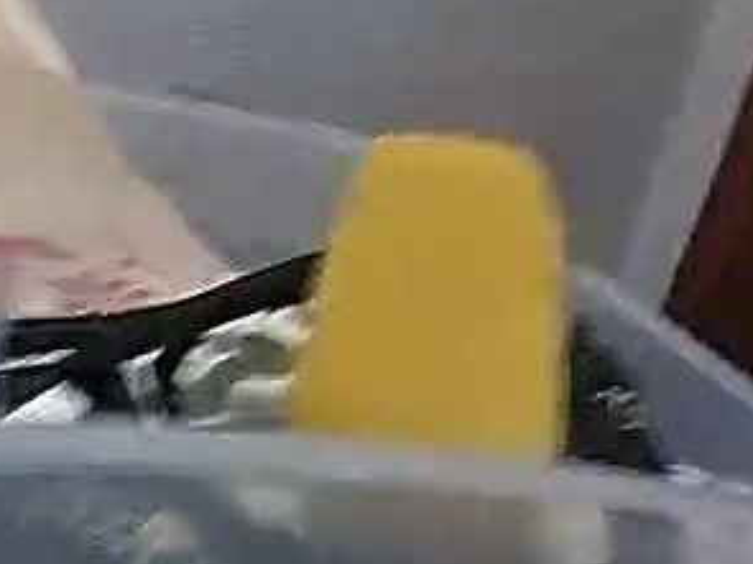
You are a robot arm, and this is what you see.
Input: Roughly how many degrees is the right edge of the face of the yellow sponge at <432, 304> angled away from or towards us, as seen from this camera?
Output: Towards us by 8°.
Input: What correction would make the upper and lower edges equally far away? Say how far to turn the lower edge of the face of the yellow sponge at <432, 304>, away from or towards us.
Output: Turn it away from us by 36°.
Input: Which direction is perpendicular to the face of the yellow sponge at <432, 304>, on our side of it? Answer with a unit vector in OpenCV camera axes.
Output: (-0.14, -0.59, -0.80)
